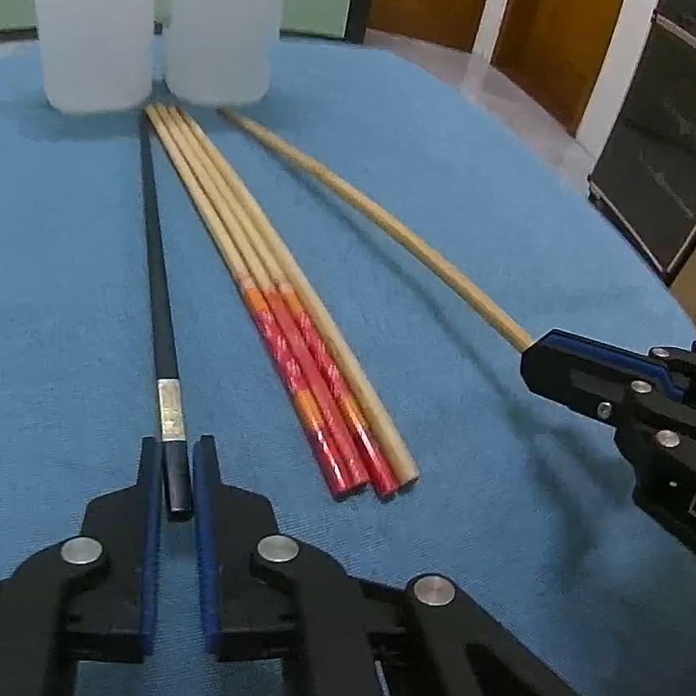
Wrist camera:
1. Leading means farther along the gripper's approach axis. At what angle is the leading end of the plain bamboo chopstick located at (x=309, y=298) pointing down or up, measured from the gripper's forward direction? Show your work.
Ends: upper (x=192, y=121); lower (x=412, y=482)
Axis, lower to upper (right, down, forward): x=-0.46, y=-0.76, z=0.45
Fingers: x=-0.33, y=-0.32, z=0.89
Result: up by 34 deg
